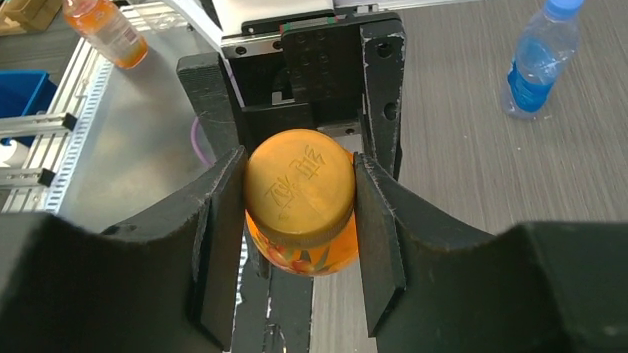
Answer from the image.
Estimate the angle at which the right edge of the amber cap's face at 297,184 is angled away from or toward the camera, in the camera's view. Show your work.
Normal (right, down, forward): [-0.06, -0.27, -0.96]
Result: 6 degrees toward
